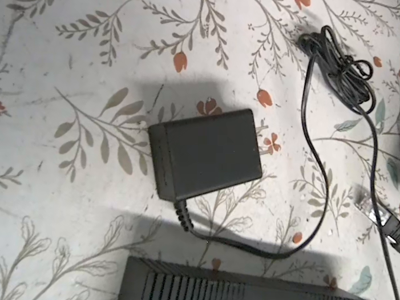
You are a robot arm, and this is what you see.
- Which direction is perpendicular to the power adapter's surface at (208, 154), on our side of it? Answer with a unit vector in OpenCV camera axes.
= (0.42, -0.03, -0.91)
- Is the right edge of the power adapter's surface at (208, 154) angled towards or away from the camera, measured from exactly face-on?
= away from the camera
